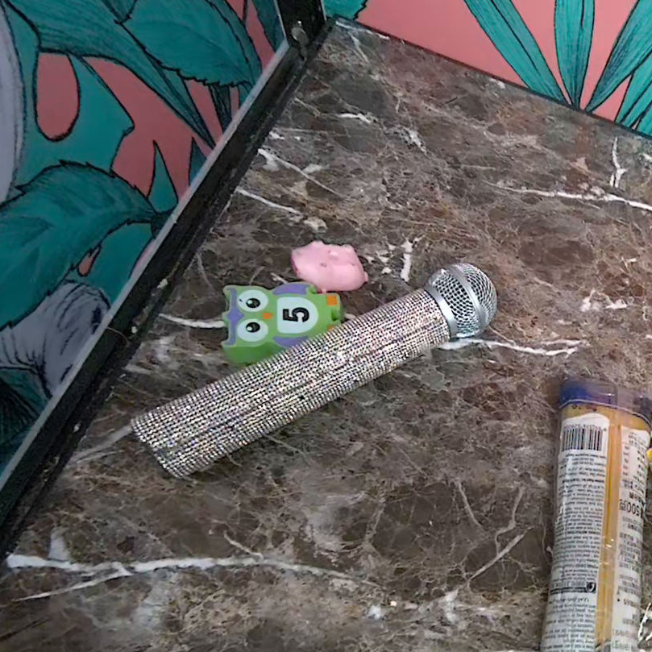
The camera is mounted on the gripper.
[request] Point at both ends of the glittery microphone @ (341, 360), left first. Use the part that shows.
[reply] (149, 452) and (493, 287)
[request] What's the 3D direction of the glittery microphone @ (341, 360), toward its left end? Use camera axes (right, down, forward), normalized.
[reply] x=-0.88, y=0.46, z=-0.13
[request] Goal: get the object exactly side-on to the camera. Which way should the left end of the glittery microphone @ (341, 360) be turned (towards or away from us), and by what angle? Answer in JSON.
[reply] {"turn": "away", "degrees": 7}
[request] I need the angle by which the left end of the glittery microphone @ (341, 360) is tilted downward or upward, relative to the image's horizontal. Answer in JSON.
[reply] {"direction": "down", "degrees": 26}
